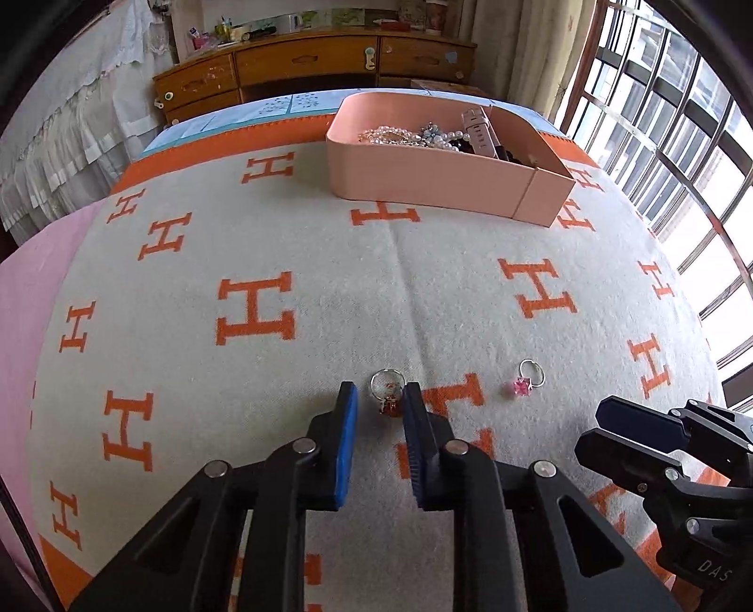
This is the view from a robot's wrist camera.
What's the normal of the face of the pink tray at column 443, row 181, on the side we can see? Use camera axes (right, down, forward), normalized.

x=-0.06, y=0.85, z=-0.52

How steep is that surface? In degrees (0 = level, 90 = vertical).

90 degrees

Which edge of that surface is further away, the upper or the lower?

Lower

